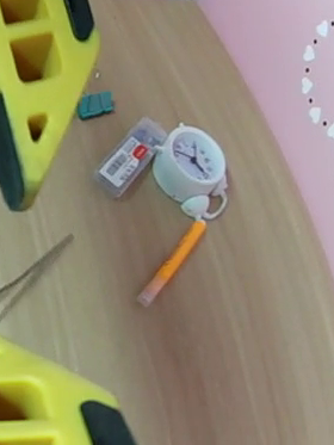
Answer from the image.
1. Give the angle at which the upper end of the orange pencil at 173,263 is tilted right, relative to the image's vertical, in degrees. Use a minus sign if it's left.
37
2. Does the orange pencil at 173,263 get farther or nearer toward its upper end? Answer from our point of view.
farther
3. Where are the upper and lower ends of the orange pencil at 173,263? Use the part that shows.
204,220 and 141,304
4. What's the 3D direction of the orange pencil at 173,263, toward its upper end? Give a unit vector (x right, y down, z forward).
[0.49, -0.61, 0.63]
